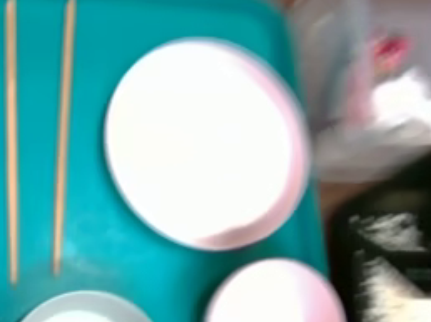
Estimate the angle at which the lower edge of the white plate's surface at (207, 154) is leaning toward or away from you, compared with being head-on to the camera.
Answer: 20 degrees toward me
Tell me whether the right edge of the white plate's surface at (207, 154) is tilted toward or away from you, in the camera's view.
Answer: away from me
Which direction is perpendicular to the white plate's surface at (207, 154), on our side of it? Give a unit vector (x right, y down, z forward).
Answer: [0.40, -0.30, -0.86]
